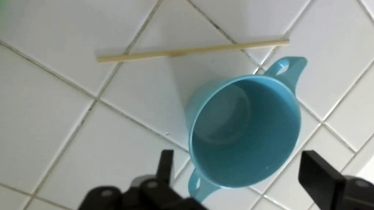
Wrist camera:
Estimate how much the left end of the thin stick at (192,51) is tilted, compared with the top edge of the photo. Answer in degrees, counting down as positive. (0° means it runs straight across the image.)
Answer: 6
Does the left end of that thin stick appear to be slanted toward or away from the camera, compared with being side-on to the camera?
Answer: Toward
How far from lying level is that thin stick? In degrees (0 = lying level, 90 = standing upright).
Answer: 1°
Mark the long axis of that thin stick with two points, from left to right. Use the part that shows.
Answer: (97,61) and (289,41)
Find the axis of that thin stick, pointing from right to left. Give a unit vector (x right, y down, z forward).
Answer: x=-0.96, y=0.14, z=-0.24
